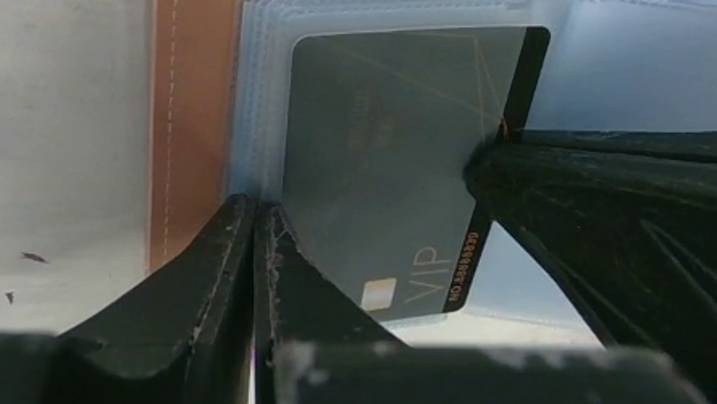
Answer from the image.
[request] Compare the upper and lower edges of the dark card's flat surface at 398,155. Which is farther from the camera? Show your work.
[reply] Normal (right, down, forward): (0.35, 0.59, -0.73)
Result: Lower.
